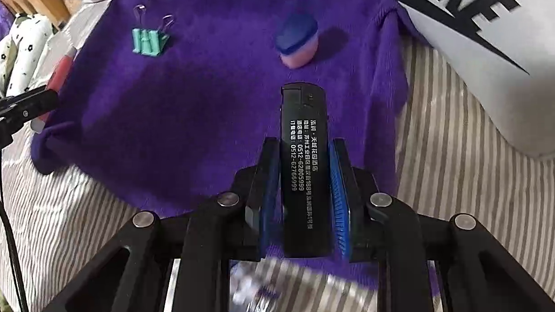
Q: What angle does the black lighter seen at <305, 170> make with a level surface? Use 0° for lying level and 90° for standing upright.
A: 3°
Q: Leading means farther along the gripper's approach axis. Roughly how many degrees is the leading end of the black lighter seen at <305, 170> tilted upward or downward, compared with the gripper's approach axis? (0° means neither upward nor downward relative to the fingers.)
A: 47° up
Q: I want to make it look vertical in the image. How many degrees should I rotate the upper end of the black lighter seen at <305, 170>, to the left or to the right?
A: turn it 1° right
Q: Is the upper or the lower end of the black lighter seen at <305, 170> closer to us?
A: lower
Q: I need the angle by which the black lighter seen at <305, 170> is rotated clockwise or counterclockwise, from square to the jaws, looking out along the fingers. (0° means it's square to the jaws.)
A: 2° CCW
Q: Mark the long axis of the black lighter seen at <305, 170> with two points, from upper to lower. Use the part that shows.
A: <303, 82> and <306, 257>
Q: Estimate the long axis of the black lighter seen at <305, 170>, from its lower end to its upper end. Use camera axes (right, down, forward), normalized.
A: (0.02, -0.98, 0.20)
